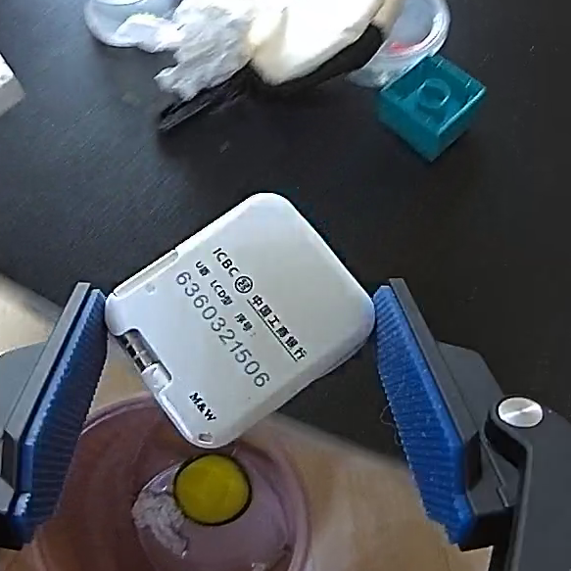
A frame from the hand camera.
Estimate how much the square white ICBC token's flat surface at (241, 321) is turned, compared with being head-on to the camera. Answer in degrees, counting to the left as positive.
0
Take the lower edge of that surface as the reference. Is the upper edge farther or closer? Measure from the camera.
farther
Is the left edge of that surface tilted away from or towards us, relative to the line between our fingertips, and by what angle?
1° away
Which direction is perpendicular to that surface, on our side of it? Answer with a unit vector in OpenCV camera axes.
(0.07, -0.22, -0.97)
